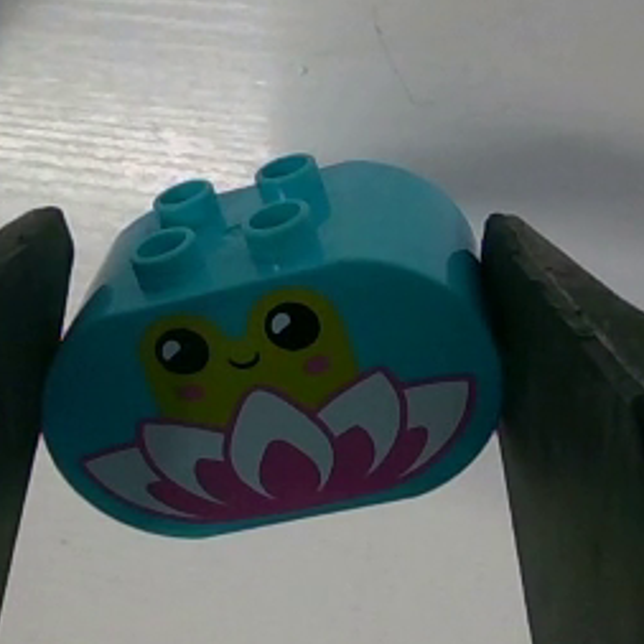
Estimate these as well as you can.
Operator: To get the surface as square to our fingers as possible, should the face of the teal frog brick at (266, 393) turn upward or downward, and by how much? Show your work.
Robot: Normal (right, down, forward): x=0.00, y=0.50, z=-0.87
Fingers: x=0.00, y=-0.88, z=0.47
Result: Turn it down by 32°
